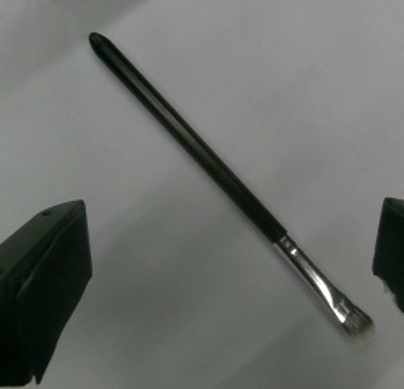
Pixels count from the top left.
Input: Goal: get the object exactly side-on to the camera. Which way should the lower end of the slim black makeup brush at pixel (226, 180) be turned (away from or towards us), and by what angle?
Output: turn it 6 degrees towards us
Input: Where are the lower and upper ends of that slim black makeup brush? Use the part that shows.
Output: (363, 331) and (91, 33)
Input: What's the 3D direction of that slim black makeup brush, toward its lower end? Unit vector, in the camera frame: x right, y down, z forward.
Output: [0.68, 0.73, 0.06]
